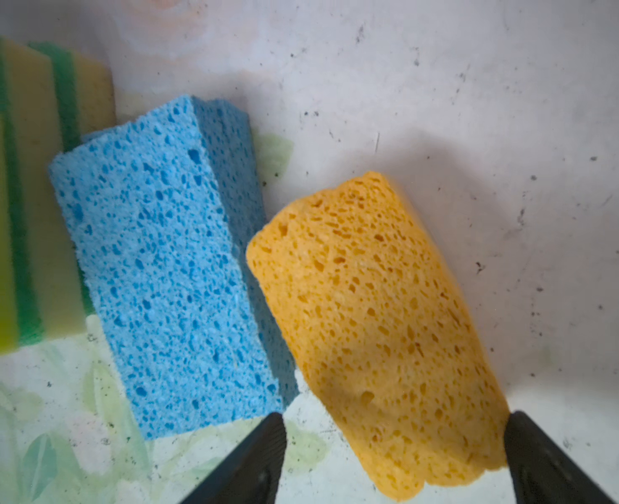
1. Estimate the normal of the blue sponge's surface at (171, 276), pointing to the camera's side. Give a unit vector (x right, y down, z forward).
x=-0.45, y=0.09, z=-0.89
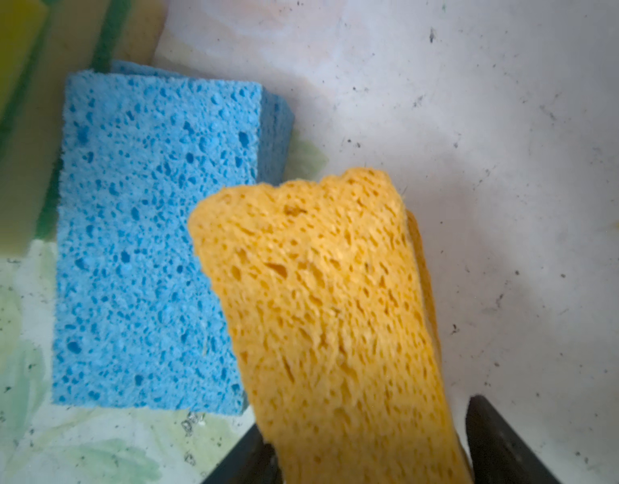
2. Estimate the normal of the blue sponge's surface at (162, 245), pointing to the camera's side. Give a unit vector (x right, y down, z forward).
x=-0.25, y=-0.03, z=-0.97
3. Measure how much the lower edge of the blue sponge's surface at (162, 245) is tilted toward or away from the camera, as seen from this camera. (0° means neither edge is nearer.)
1 degree toward.
